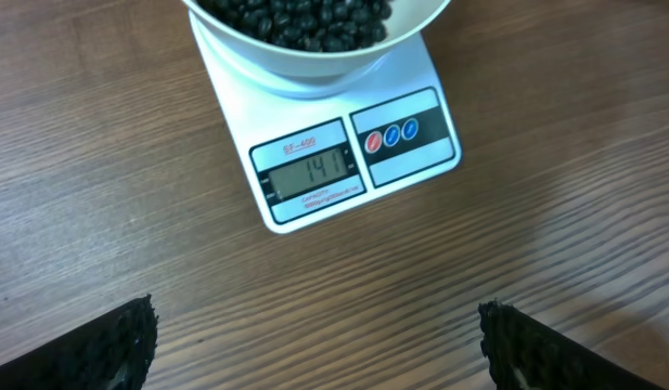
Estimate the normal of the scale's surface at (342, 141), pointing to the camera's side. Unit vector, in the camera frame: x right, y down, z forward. [0.19, 0.02, -0.98]
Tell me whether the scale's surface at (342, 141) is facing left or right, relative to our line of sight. Right
